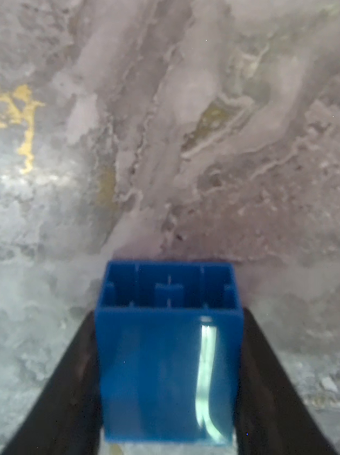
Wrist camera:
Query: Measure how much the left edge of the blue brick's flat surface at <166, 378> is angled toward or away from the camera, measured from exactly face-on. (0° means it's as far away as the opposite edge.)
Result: 1 deg away from the camera
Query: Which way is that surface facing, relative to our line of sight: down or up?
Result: Down
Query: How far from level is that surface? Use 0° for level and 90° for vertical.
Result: 8 deg
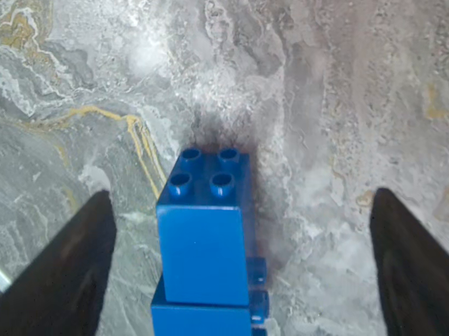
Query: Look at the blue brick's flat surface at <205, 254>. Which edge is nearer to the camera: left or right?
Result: The right edge
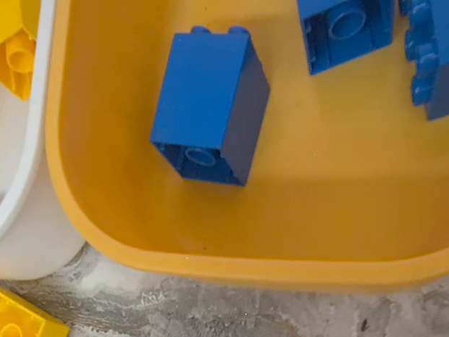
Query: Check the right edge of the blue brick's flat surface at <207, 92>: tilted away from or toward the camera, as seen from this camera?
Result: Toward the camera
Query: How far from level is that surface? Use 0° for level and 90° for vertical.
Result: 0 deg
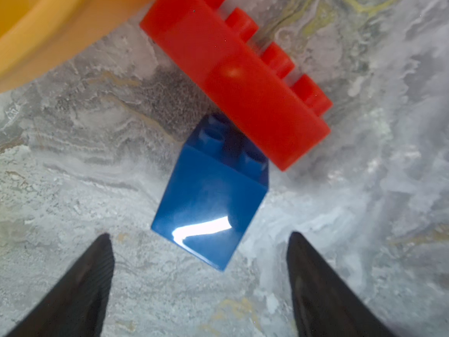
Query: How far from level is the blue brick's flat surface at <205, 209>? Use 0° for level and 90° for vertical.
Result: 3 deg
